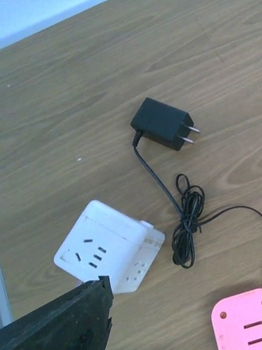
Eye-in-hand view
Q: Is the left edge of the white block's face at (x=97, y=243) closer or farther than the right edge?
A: farther
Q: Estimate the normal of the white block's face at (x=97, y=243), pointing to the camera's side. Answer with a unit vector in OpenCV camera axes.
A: [-0.40, -0.32, -0.86]
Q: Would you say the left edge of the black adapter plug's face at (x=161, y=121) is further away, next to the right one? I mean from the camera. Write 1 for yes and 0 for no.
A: 1
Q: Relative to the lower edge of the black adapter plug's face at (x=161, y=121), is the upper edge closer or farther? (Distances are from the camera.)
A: farther
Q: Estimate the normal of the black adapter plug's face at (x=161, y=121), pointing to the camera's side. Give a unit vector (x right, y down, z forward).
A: [-0.42, -0.32, -0.85]
